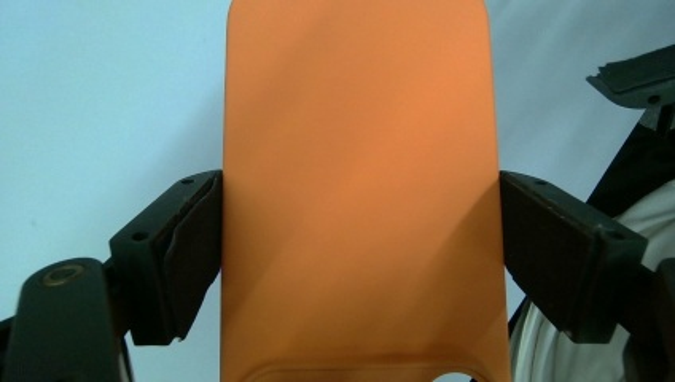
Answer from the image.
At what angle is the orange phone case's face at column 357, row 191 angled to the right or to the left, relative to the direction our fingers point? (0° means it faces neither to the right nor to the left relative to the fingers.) Right by 2°.
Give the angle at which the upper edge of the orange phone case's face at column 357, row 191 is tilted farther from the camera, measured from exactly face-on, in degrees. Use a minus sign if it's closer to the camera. 5
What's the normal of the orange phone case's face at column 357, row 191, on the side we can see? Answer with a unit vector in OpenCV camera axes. [0.04, -0.08, -1.00]
